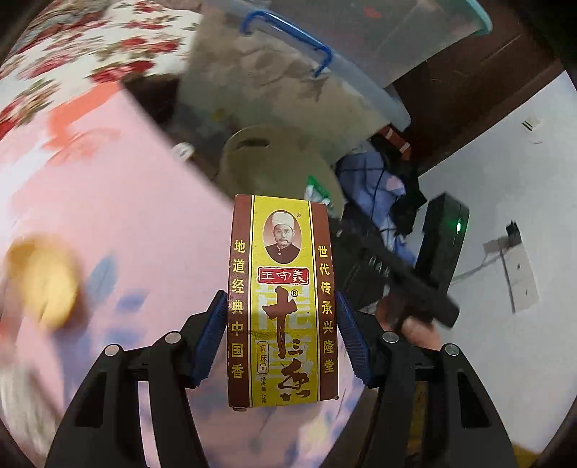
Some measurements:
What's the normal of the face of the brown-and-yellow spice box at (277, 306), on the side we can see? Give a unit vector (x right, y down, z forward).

x=0.21, y=-0.42, z=-0.88

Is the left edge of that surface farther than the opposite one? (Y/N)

N

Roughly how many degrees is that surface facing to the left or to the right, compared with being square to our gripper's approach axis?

right by 13 deg

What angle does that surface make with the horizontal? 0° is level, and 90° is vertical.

21 deg

